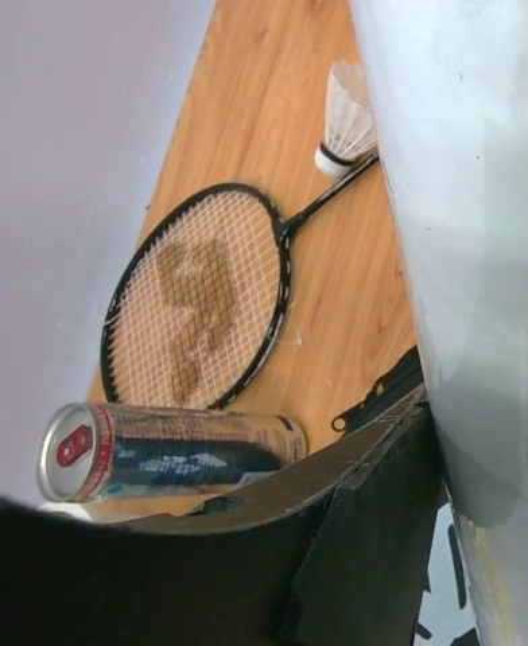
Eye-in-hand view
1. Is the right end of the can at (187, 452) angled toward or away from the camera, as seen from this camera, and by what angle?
Away by 32°.
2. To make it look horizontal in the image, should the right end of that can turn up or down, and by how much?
Turn it down by 3°.
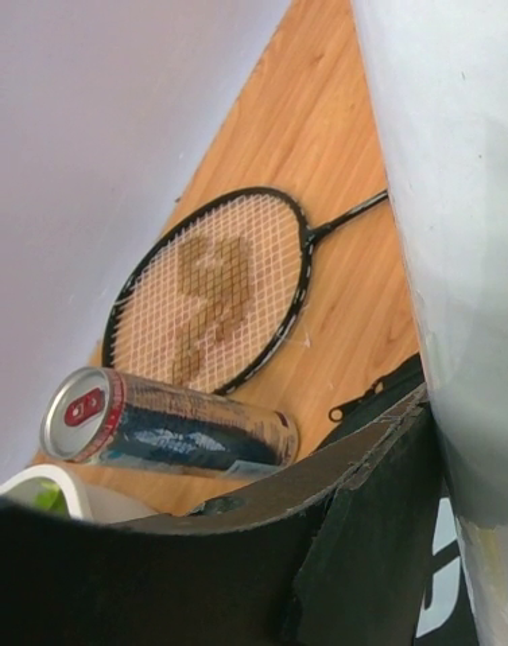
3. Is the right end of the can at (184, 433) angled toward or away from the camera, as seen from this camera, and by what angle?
Away by 33°.
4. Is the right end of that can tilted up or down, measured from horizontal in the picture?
Down.
